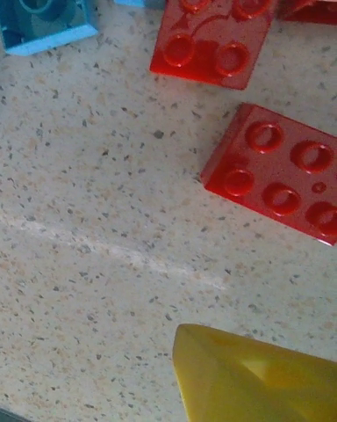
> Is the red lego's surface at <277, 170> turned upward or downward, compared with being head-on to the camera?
down
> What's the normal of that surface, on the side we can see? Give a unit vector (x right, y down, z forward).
[0.02, 0.27, -0.96]
